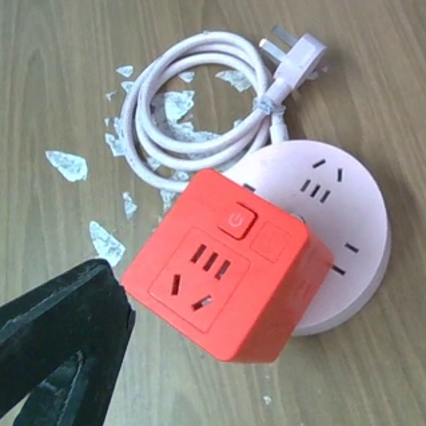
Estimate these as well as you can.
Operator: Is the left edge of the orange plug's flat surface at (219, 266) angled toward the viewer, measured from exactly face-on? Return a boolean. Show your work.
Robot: Normal (right, down, forward): (-0.36, -0.27, -0.89)
Result: false
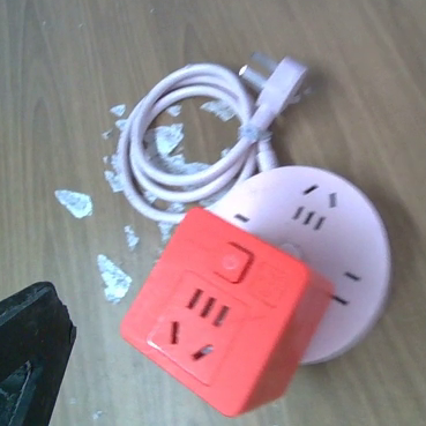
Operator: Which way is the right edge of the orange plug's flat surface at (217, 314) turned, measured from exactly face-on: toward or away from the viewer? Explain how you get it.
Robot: Normal (right, down, forward): (-0.38, -0.25, -0.89)
Result: toward
